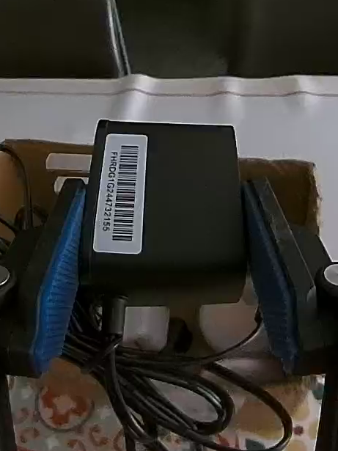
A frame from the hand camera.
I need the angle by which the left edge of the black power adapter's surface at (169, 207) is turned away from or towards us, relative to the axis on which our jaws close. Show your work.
Normal (right, down, forward): [0.11, -0.46, -0.88]
Line between the fingertips: [1.00, 0.00, 0.02]
Result: 5° towards
